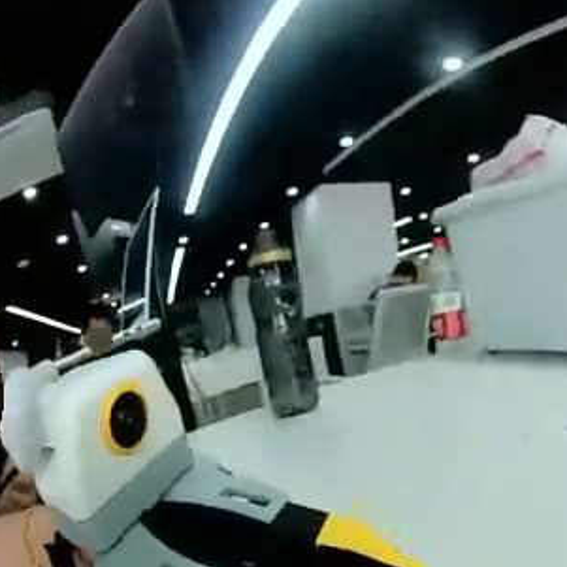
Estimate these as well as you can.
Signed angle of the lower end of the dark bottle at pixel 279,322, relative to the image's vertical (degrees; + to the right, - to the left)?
9
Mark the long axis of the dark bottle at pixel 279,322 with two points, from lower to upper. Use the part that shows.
296,414 and 268,229
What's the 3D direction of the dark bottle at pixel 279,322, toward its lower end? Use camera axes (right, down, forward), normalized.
(0.16, 0.98, -0.16)
